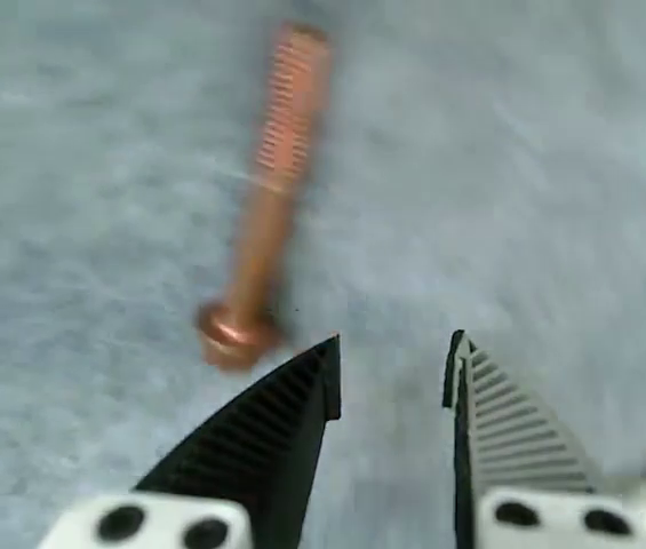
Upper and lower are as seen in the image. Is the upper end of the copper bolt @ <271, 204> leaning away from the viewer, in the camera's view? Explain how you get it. Ends: upper <315, 27>; lower <230, 370>
Axis, lower to upper (right, down, forward): (0.27, -0.83, -0.48)
Result: No.
